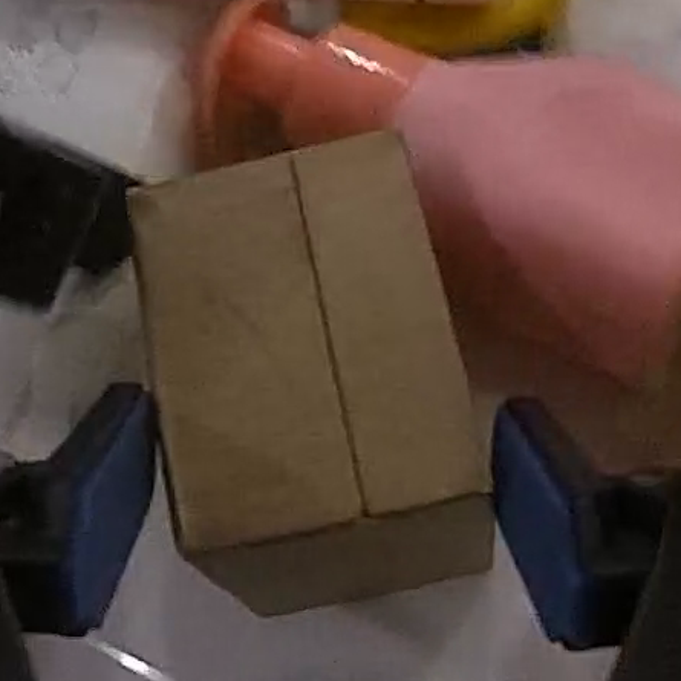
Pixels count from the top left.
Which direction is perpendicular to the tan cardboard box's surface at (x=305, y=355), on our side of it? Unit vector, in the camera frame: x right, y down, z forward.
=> (-0.09, -0.38, -0.92)
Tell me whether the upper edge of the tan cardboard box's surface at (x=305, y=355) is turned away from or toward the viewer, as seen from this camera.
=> away
